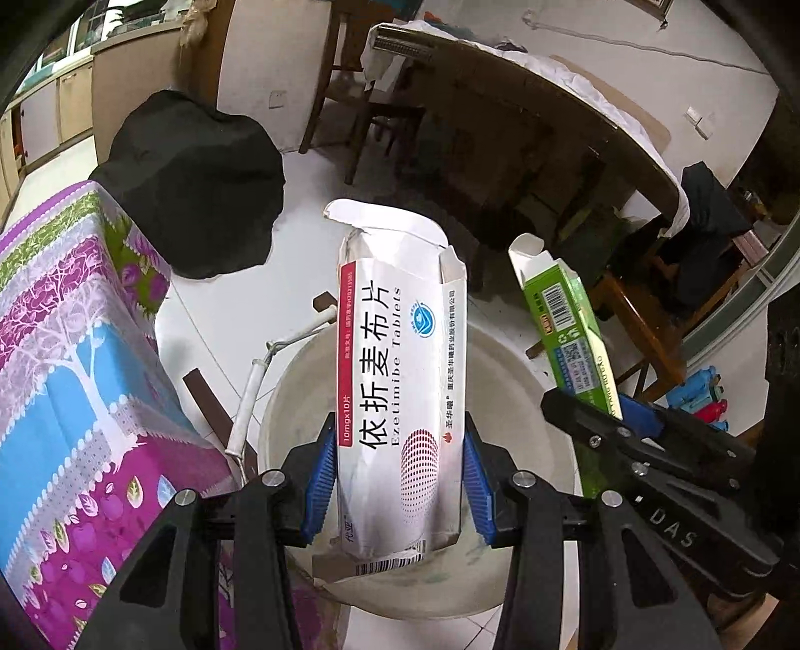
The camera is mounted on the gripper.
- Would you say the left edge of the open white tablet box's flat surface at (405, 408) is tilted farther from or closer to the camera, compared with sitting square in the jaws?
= closer to the camera
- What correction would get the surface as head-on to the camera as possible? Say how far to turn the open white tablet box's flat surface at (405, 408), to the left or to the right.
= turn it 38 degrees to the left
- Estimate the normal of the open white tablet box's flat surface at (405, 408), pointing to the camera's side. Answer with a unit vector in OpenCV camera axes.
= (0.60, -0.20, -0.77)
